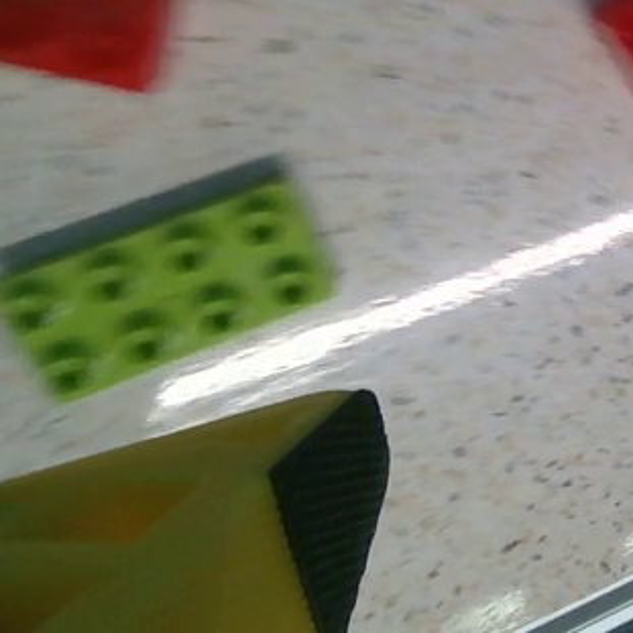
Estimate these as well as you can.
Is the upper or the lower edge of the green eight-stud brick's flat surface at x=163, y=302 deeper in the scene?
The lower edge
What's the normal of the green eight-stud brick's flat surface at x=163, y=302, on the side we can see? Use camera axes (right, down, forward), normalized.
x=-0.05, y=0.39, z=-0.92
